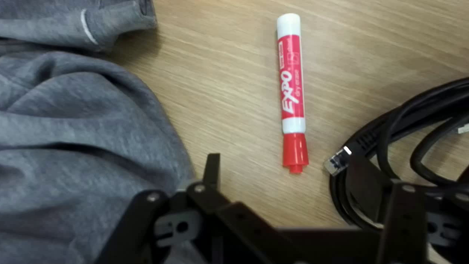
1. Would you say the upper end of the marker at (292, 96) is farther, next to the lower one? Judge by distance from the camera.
yes
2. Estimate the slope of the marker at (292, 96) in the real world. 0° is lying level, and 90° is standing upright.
4 degrees
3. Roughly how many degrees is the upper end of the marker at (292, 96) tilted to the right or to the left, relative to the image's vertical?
3 degrees left
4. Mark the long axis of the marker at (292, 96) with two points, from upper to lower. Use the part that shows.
(288, 13) and (295, 173)
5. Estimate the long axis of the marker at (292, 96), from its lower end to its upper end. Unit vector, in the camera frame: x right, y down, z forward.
x=-0.03, y=-0.99, z=0.11
